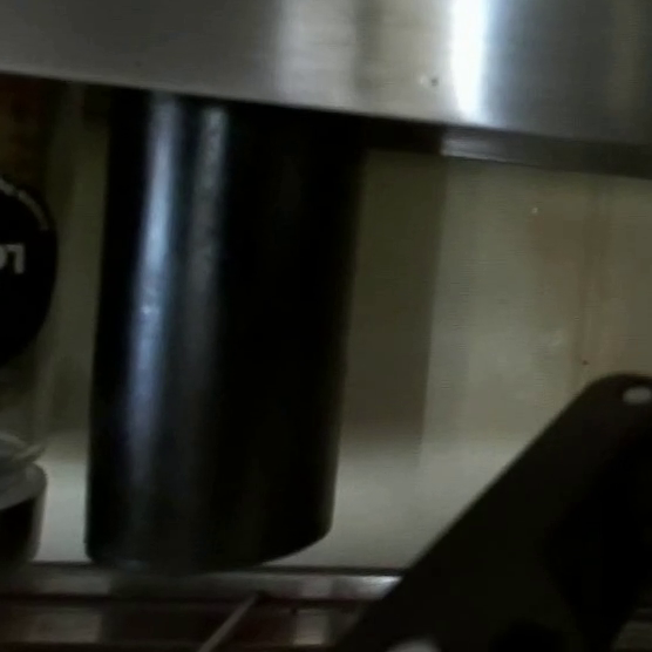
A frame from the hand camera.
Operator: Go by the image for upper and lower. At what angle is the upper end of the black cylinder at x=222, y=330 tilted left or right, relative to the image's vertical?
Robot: 4° right
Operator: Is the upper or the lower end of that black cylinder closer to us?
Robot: the upper end
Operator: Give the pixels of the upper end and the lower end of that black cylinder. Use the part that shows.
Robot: x=237, y=102 and x=205, y=573
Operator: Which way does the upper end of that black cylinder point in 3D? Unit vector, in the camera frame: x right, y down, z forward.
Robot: x=0.04, y=-0.98, z=-0.17
